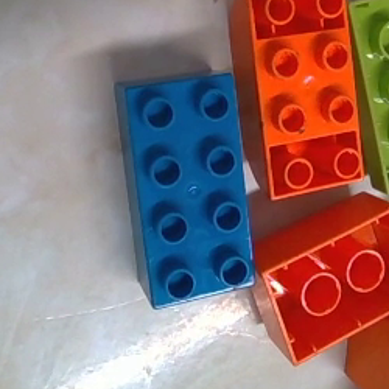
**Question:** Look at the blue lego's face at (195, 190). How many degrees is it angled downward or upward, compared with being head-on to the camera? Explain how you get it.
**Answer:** Normal (right, down, forward): (0.28, 0.23, -0.93)
Result: 13° down

